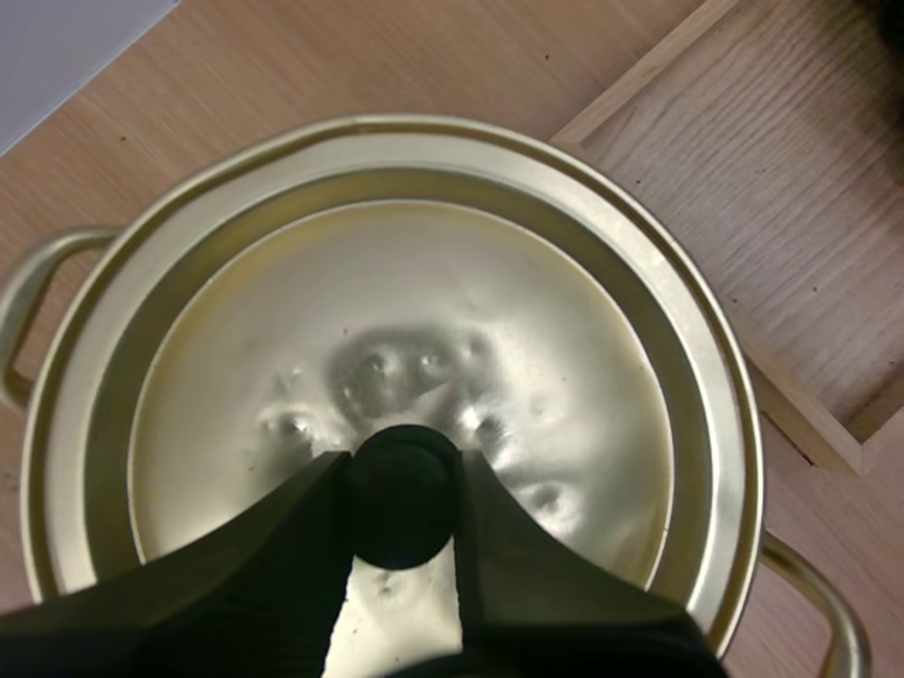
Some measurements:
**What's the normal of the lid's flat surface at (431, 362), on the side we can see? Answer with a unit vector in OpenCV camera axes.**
x=0.03, y=-0.01, z=-1.00

